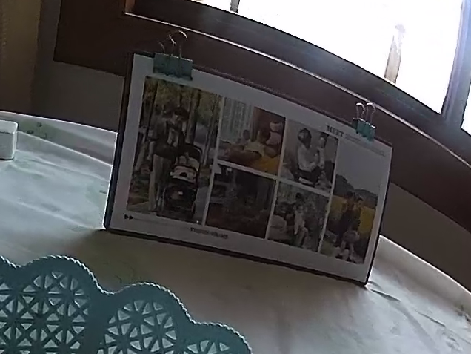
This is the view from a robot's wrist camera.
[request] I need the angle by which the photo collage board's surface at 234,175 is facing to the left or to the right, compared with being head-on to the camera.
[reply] Right by 27°
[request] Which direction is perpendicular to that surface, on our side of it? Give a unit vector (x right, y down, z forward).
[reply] (0.46, 0.09, -0.88)
